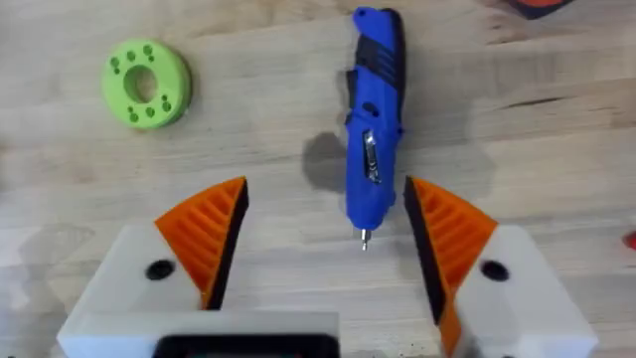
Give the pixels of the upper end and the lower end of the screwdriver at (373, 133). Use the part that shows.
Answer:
(382, 7) and (363, 249)
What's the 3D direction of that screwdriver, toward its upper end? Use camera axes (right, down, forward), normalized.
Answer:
x=0.06, y=-0.99, z=-0.14
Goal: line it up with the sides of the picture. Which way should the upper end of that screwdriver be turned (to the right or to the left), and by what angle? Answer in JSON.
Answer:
{"turn": "left", "degrees": 5}
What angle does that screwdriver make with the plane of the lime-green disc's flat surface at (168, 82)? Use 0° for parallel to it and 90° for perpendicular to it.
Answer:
3 degrees.
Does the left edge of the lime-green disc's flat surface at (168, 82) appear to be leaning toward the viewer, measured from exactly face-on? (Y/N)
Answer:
N
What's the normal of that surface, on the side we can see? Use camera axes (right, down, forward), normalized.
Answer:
x=-0.14, y=0.18, z=-0.97
